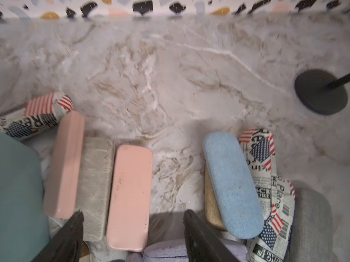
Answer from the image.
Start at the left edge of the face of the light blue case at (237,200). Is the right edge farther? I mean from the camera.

yes

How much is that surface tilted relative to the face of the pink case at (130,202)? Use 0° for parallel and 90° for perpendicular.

11°

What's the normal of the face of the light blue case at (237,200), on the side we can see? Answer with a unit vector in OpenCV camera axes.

[0.16, -0.23, -0.96]

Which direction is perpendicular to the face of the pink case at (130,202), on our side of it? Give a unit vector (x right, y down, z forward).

[0.34, -0.28, -0.90]

